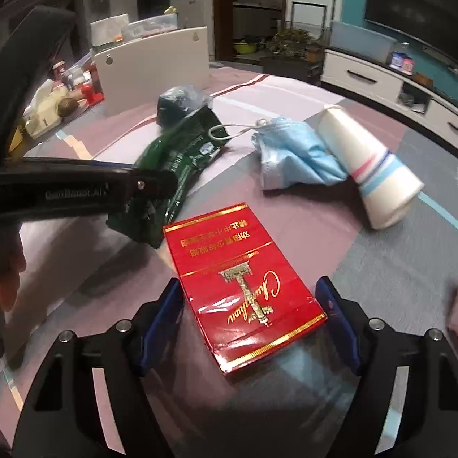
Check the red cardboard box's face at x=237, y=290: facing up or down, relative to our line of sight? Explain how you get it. Normal (right, down, forward): [-0.04, -0.64, -0.77]
Result: up
